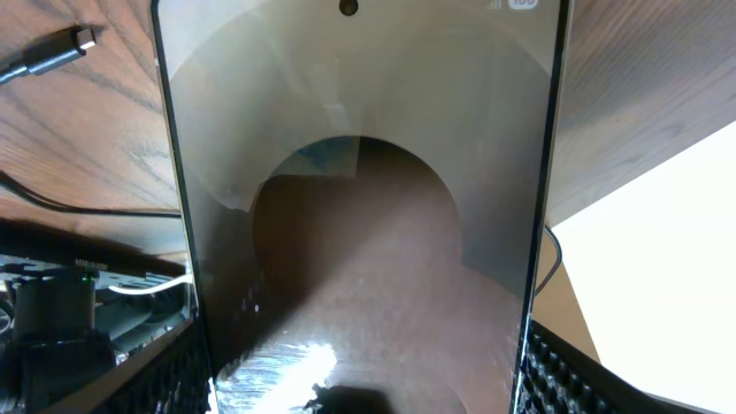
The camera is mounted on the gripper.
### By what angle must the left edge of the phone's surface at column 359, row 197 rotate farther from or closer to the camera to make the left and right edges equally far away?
turn it closer to the camera by 3 degrees

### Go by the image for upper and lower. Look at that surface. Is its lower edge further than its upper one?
yes

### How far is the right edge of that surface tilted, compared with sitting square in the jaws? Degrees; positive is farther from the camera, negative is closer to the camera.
-1

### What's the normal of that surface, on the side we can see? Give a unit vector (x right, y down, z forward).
(-0.03, 0.26, -0.96)

